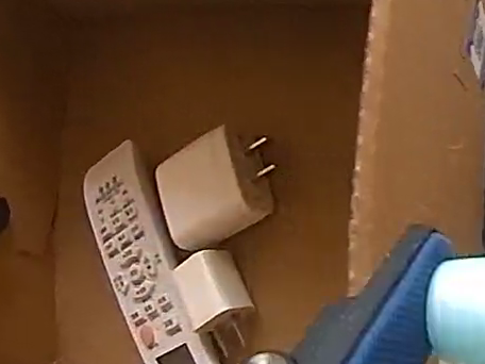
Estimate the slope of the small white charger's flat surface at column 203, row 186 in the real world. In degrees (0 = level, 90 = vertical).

1 deg

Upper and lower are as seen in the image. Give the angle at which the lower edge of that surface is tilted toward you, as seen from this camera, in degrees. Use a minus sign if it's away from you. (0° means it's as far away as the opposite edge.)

4

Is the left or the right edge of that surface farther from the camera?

left

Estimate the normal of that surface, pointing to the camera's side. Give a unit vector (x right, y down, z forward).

x=-0.61, y=-0.06, z=-0.79

